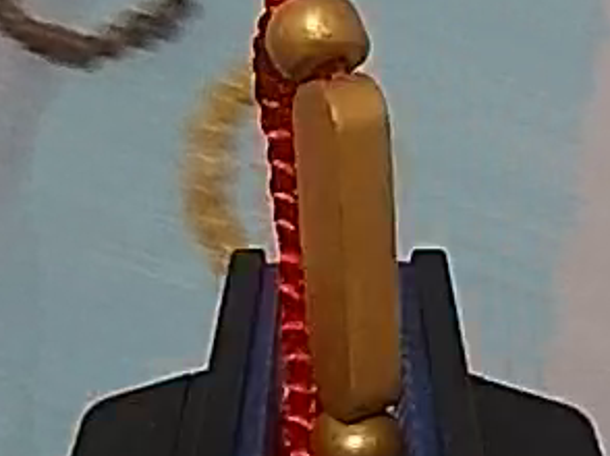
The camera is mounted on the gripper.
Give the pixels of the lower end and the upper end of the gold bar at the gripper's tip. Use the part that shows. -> (361, 417) and (338, 73)
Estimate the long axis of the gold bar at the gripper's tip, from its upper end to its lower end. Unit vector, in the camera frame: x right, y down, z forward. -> [0.07, 0.99, 0.15]
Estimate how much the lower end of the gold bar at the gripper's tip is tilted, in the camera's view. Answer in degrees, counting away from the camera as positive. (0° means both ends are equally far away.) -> 9
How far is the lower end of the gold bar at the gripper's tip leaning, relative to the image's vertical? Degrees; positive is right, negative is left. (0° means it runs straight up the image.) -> 4
